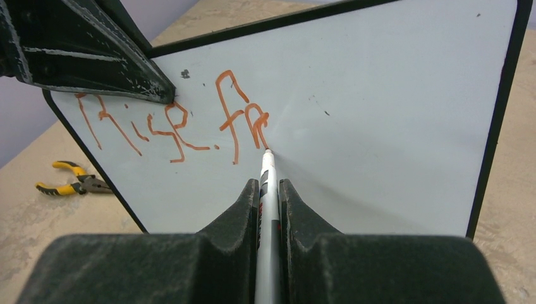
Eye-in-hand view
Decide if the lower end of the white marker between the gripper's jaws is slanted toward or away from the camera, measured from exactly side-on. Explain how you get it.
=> Ends: lower 268,303; upper 268,149
Axis, upper to lower (right, down, forward): [0.00, 0.36, -0.93]
Result: toward
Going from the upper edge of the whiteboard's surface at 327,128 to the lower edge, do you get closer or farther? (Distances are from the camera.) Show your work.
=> Normal (right, down, forward): [-0.16, 0.57, -0.81]
Result: farther
